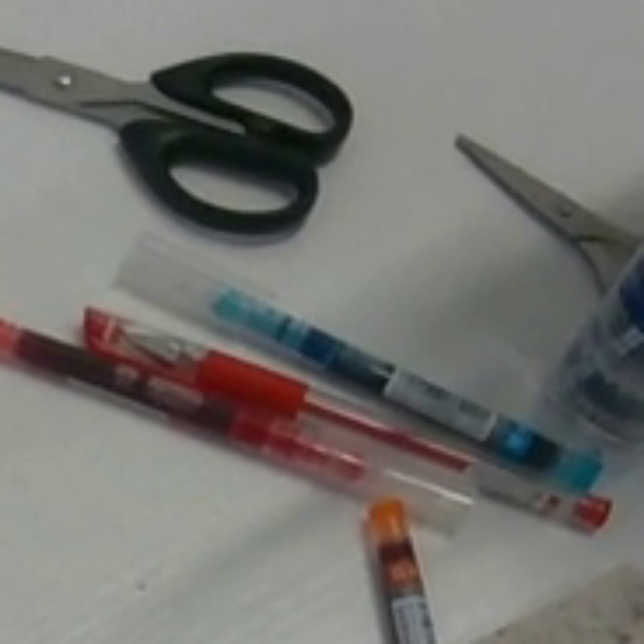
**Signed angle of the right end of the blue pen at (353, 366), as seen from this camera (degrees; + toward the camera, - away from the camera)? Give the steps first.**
Ends: right (596, 479); left (125, 260)
Axis, left to right (right, down, forward): (0.89, 0.44, -0.13)
Result: 6

